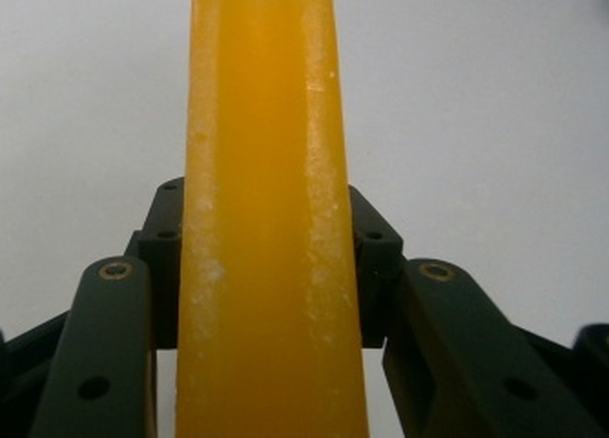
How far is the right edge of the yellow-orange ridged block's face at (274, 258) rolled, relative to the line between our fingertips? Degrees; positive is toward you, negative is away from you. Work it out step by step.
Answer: Normal (right, down, forward): (0.18, -0.27, -0.95)
Line between the fingertips: (0.98, 0.00, 0.19)
Result: 0
